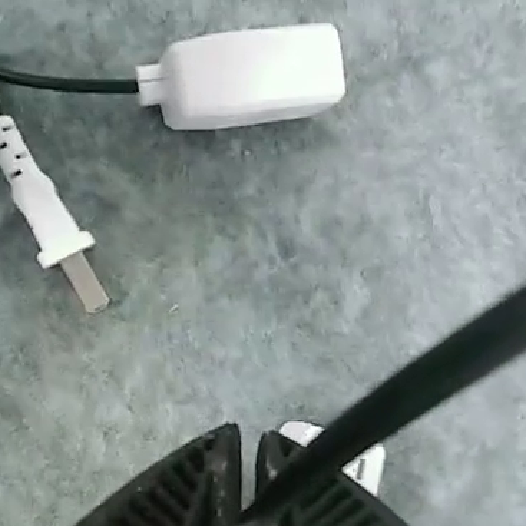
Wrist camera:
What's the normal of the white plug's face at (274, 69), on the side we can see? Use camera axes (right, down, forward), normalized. [0.26, -0.07, -0.96]
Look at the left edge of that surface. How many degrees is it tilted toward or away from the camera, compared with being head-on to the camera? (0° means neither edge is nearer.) 17° toward.
